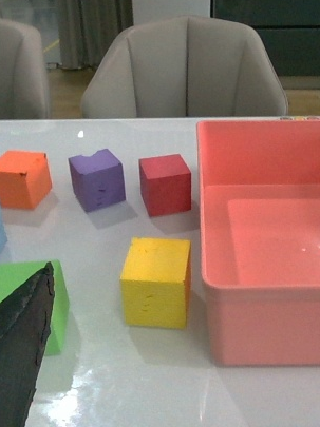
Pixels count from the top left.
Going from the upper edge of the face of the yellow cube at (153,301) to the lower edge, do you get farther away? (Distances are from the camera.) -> Yes
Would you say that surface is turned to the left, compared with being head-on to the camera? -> Yes
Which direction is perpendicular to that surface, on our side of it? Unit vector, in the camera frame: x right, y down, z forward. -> x=-0.14, y=0.58, z=-0.80
